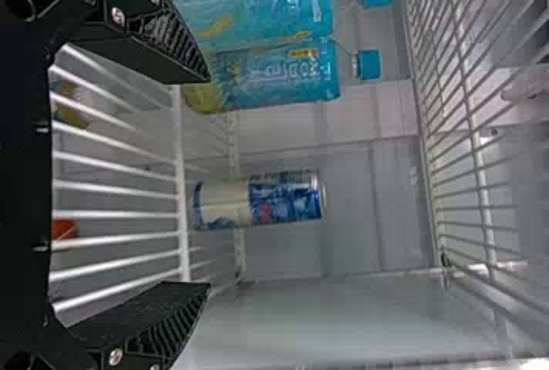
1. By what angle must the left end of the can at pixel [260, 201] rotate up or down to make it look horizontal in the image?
turn it 8 degrees up
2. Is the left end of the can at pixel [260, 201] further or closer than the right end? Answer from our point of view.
further
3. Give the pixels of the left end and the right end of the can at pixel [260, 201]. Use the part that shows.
[191, 210] and [324, 192]
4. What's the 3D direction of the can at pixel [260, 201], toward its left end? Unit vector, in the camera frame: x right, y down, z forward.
x=-0.97, y=0.14, z=0.20
